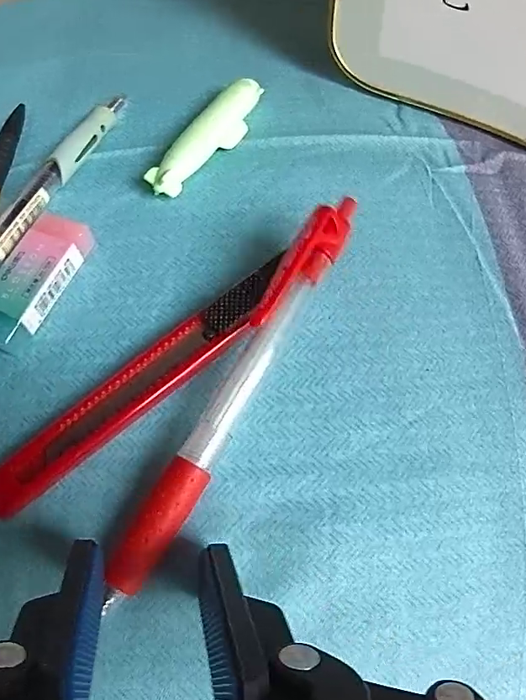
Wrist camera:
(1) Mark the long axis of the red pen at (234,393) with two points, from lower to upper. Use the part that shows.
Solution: (117,590) and (343,193)
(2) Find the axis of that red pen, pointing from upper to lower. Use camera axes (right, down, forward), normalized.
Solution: [-0.45, 0.80, -0.40]
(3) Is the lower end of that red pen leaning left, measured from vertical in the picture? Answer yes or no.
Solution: Yes.
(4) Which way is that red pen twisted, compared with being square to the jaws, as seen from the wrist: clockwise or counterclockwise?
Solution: Clockwise.
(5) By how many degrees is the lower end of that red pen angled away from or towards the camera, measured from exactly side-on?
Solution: Towards the camera by 22 degrees.
